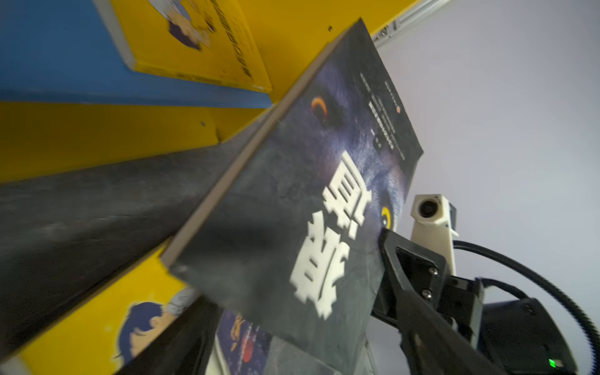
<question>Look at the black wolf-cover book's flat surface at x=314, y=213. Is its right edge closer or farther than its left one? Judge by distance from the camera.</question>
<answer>Farther</answer>
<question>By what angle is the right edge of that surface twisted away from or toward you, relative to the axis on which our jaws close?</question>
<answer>Away by 42°</answer>
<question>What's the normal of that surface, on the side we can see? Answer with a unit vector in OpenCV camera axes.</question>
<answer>(0.67, -0.07, -0.74)</answer>
